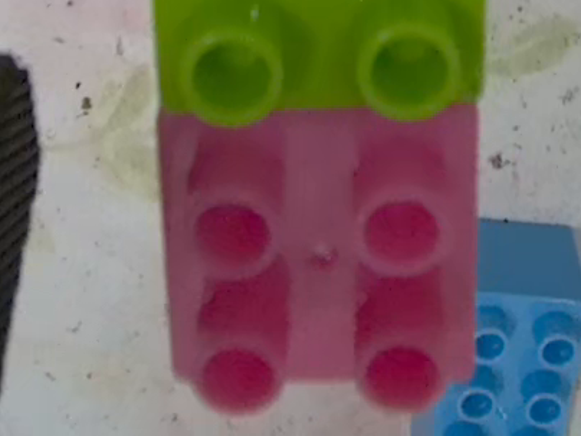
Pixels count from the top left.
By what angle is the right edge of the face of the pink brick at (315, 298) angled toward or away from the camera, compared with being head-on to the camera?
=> toward the camera by 1 deg
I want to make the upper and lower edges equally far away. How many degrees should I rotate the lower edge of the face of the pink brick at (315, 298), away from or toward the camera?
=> turn it toward the camera by 46 deg
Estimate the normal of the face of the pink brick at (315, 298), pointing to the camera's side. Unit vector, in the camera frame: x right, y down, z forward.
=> (-0.03, 0.68, -0.74)
